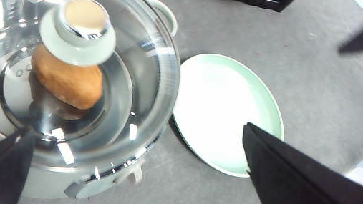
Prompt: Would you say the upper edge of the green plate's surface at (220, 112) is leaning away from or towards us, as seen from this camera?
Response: away

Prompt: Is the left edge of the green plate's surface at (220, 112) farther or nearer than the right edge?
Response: nearer

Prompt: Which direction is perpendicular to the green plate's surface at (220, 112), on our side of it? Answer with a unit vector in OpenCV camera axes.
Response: [0.45, -0.41, -0.79]

